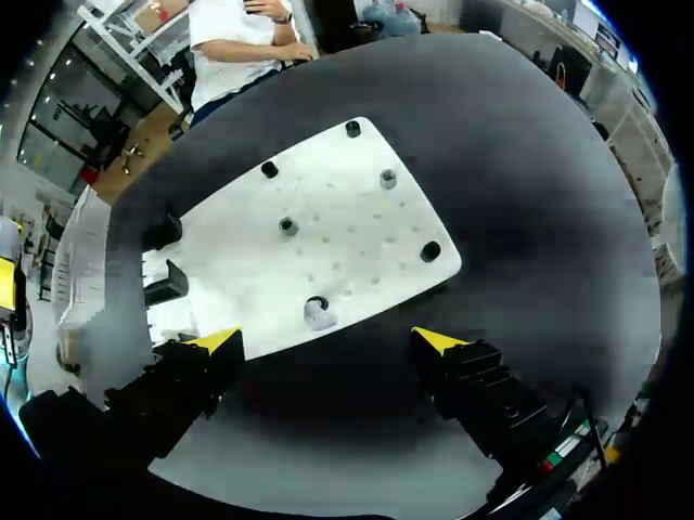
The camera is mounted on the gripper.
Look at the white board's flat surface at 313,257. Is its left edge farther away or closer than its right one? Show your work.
Normal (right, down, forward): [-0.17, -0.22, -0.96]
Result: farther away
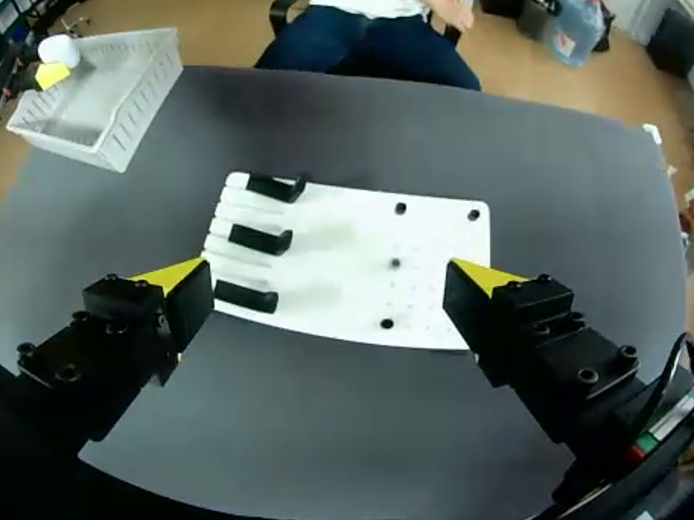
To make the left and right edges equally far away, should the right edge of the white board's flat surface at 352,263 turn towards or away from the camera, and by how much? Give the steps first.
Normal (right, down, forward): [-0.03, -0.25, -0.97]
Result: turn it away from the camera by 1 deg
